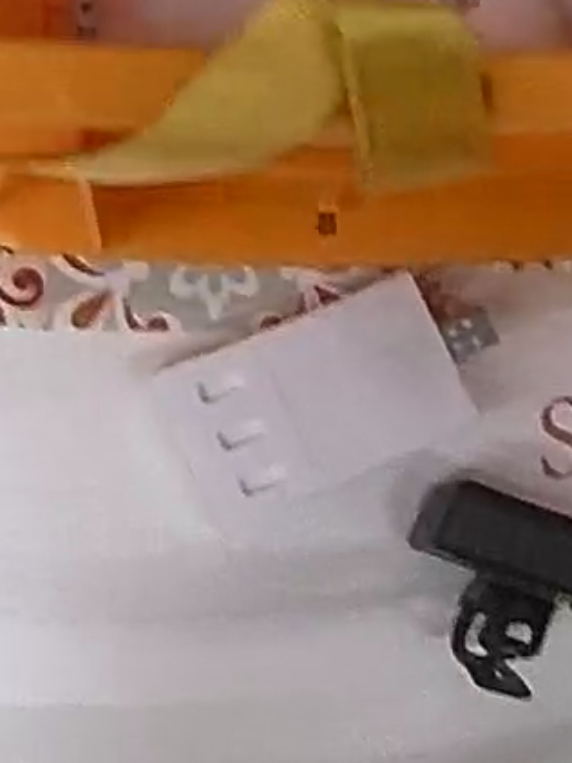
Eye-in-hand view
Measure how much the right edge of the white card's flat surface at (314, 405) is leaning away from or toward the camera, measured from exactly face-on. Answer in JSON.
{"direction": "away", "degrees": 8}

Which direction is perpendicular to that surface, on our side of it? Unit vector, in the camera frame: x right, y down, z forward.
(0.12, -0.01, -0.99)

